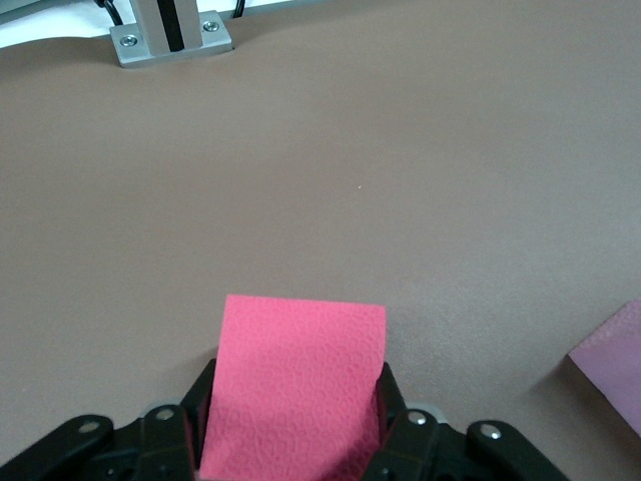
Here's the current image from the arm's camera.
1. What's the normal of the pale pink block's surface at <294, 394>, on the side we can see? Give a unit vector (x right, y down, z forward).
(0.08, -0.40, -0.91)
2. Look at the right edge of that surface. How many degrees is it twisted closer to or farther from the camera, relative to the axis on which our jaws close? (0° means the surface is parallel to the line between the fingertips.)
5 deg farther
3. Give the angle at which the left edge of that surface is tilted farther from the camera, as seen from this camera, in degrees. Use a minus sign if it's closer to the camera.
-1
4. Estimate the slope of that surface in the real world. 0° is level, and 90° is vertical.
5 deg
